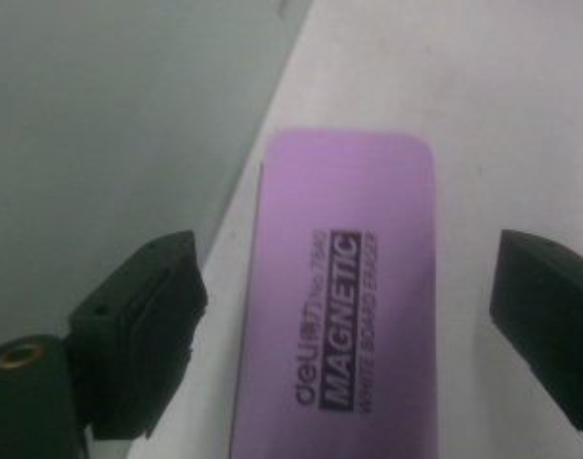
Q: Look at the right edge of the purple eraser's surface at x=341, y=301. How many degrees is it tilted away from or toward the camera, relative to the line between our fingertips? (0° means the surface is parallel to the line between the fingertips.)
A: 0°
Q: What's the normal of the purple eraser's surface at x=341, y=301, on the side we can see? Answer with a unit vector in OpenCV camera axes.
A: (-0.03, -0.29, -0.96)
